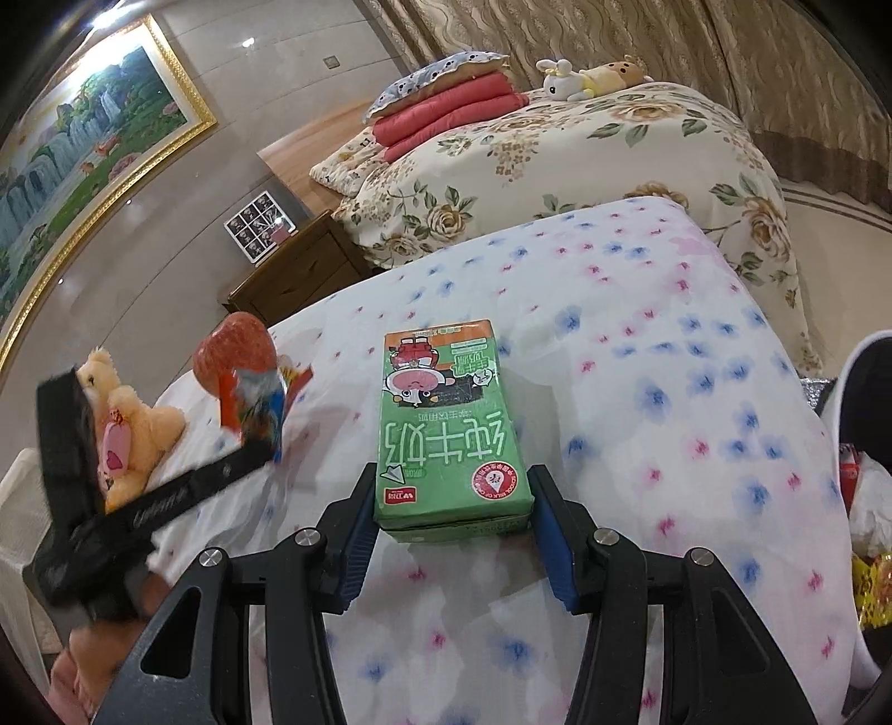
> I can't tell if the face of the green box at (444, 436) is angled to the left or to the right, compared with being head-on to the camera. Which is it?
To the left
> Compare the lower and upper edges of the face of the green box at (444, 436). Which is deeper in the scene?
The upper edge
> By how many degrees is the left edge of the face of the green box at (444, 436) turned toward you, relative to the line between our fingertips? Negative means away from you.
-8
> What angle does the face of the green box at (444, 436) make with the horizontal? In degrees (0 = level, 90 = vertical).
18°
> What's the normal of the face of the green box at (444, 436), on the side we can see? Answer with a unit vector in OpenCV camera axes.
x=-0.16, y=-0.70, z=-0.70
